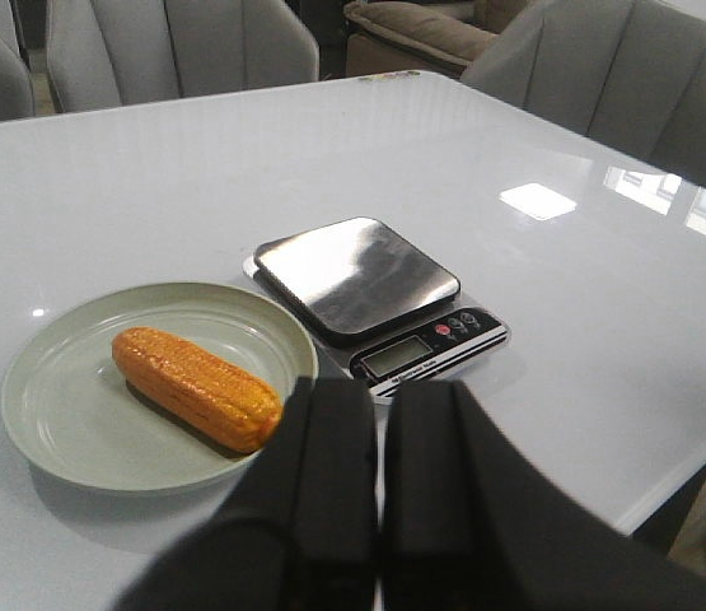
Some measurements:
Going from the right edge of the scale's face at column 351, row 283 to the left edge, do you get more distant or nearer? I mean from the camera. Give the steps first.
Normal (right, down, forward): (0.09, -0.79, -0.61)
Result: nearer
